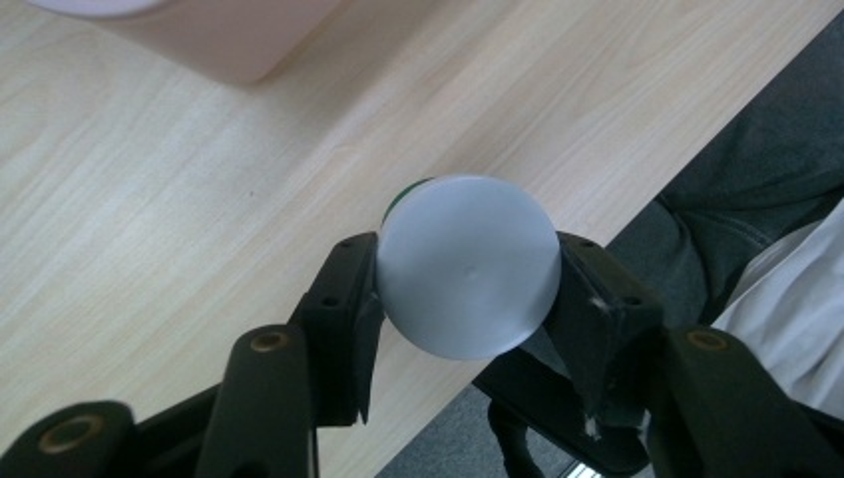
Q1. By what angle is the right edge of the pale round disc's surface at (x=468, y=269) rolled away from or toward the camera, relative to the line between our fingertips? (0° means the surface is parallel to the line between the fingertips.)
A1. Away by 1°.

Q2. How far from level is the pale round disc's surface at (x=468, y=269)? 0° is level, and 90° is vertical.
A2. 13°.

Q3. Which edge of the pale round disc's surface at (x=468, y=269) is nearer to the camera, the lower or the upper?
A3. Upper.

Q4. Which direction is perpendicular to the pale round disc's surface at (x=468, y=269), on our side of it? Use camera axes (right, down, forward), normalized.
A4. x=0.02, y=0.09, z=-1.00

